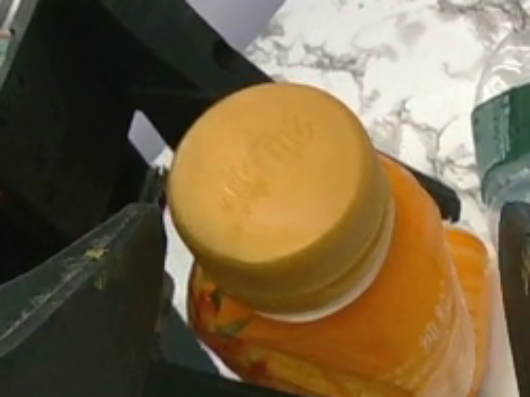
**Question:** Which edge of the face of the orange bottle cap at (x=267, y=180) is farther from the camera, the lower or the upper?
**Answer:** Upper.

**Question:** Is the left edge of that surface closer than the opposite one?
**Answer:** No.

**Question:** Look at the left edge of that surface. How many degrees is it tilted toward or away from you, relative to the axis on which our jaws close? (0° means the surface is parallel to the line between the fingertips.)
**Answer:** Away by 10°.

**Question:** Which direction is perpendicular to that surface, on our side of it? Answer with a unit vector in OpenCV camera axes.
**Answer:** x=-0.29, y=-0.42, z=-0.86

